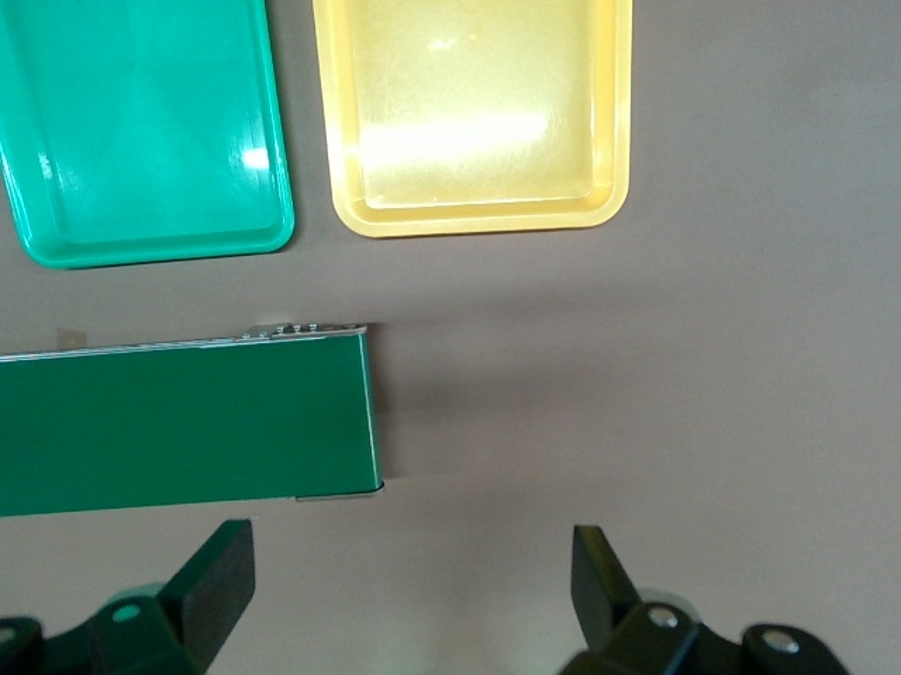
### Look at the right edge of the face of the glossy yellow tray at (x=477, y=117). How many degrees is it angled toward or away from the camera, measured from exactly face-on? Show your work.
Normal (right, down, forward): [0.00, 0.23, -0.97]
Result: 3 degrees away

